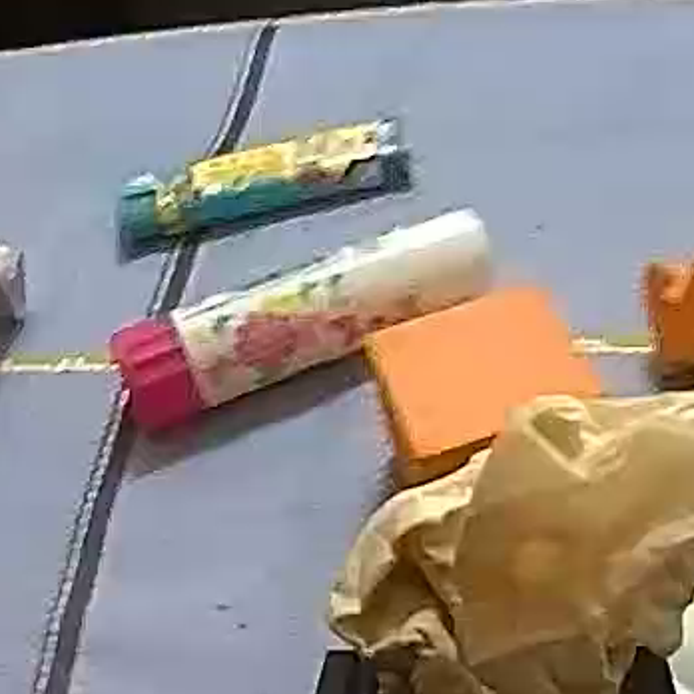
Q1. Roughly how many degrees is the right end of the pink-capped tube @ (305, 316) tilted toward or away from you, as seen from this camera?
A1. 7° away from me

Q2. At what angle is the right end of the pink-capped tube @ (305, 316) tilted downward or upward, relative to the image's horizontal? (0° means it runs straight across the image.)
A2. 23° upward

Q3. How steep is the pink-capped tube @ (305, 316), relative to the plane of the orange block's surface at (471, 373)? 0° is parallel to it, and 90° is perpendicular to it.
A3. 1°

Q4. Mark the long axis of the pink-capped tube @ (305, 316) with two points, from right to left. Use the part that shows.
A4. (489, 238) and (123, 397)

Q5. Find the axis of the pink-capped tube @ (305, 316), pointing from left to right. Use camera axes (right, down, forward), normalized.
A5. x=0.91, y=-0.40, z=0.13

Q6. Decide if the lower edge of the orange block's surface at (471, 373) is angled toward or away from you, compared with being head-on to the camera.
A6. Toward me

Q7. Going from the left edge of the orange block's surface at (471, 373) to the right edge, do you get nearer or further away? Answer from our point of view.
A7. Nearer

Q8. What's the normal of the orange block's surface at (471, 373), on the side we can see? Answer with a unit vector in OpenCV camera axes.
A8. x=-0.18, y=-0.71, z=-0.68

